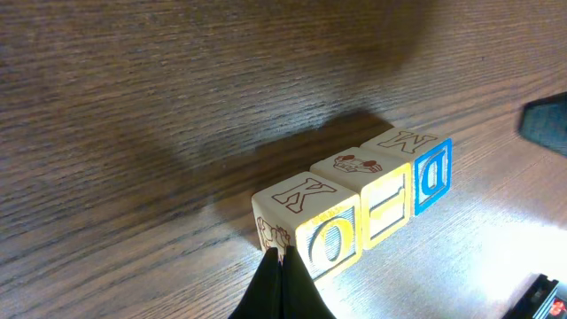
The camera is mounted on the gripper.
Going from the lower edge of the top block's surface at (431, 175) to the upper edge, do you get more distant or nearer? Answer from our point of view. Nearer
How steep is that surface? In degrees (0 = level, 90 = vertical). 1°
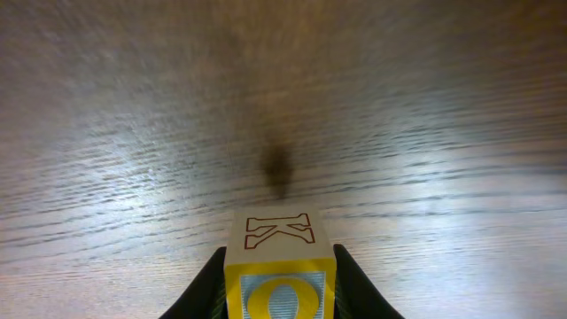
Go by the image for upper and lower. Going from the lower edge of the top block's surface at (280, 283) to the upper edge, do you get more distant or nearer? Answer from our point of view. Nearer
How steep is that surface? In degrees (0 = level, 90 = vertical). 20°
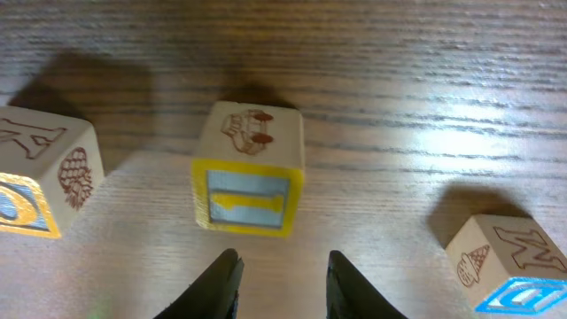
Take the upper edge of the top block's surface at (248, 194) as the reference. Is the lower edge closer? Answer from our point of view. No
